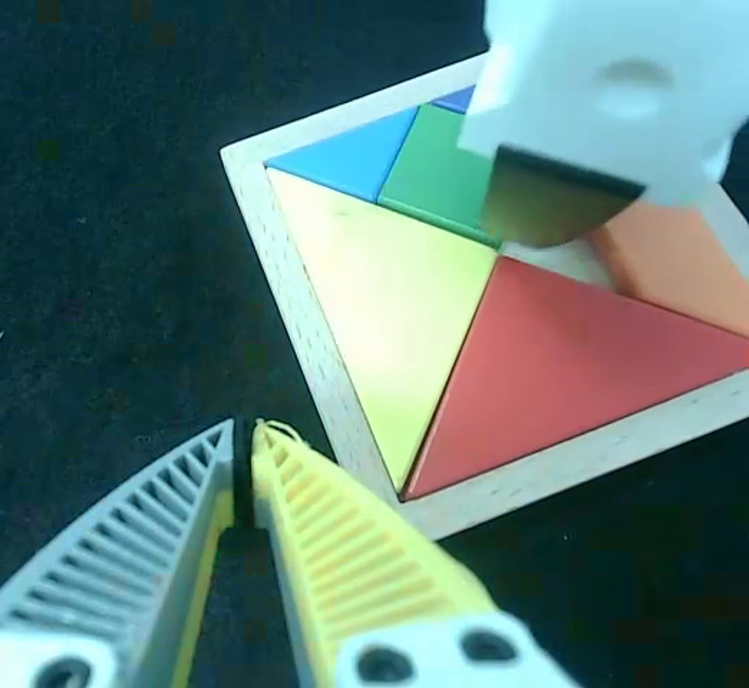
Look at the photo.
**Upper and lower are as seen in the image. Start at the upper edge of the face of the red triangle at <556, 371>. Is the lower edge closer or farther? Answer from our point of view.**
closer

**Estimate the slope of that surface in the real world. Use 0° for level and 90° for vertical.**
0°

